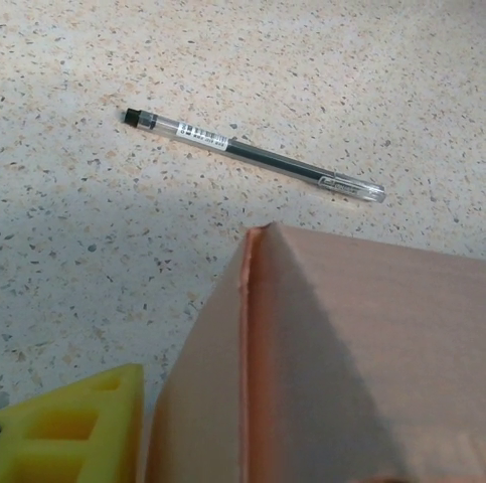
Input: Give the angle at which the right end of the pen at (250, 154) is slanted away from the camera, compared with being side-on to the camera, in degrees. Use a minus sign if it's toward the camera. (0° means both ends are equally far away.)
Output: 18
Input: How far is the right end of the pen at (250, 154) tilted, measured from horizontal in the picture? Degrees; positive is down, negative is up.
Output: 18
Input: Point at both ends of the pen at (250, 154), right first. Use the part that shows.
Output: (384, 199) and (125, 113)
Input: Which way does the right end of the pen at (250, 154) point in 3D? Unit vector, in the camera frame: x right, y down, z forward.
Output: (0.90, 0.27, 0.34)
